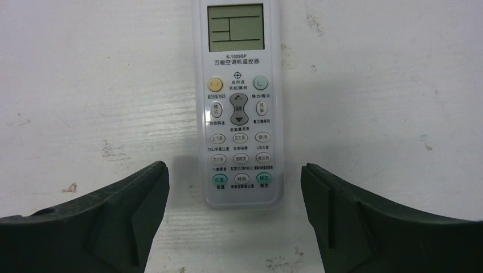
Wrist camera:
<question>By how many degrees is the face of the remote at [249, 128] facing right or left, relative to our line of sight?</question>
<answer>2° right</answer>
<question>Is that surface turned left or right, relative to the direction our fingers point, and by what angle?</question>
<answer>0°</answer>
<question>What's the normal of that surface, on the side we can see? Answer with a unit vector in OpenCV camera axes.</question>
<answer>[0.01, 0.08, -1.00]</answer>
